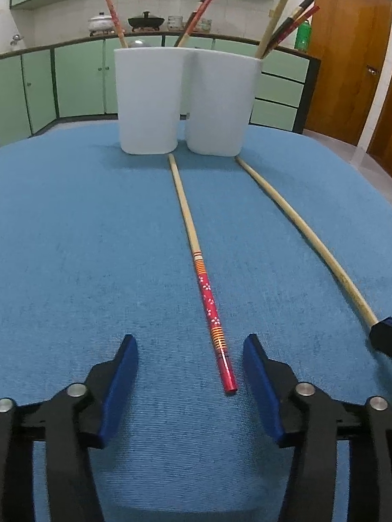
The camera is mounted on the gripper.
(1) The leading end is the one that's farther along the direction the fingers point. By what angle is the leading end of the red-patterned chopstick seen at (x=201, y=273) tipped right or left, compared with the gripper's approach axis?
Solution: Left by 12 deg
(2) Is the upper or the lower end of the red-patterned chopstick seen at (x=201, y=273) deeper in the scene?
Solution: Upper
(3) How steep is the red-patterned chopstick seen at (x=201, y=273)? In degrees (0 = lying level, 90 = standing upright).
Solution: 1 deg
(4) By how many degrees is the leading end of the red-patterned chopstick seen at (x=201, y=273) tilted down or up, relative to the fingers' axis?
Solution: Up by 37 deg
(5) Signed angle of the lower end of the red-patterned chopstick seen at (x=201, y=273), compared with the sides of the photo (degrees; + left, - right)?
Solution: -14
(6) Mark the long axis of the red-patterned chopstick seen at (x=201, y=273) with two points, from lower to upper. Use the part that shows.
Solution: (x=231, y=394) and (x=170, y=153)
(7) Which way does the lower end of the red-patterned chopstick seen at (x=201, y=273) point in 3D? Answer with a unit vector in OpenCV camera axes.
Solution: (0.18, 0.75, -0.64)
